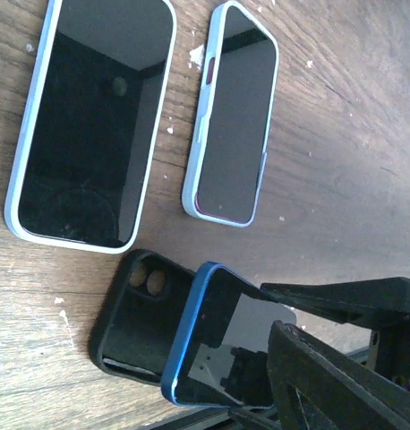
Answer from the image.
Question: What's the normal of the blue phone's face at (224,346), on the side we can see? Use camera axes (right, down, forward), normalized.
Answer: (0.83, 0.12, -0.55)

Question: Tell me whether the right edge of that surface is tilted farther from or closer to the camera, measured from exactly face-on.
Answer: farther

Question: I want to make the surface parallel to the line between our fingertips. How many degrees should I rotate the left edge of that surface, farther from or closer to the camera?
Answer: turn it 44° farther from the camera

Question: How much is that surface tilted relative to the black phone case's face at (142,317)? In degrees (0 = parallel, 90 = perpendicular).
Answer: 7°

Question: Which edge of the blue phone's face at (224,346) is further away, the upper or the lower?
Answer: lower

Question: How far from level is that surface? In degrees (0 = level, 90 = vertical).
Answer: 7°

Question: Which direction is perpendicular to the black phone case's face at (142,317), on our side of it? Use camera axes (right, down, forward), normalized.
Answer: (0.78, 0.06, -0.63)

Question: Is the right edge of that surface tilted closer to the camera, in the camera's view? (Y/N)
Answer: N

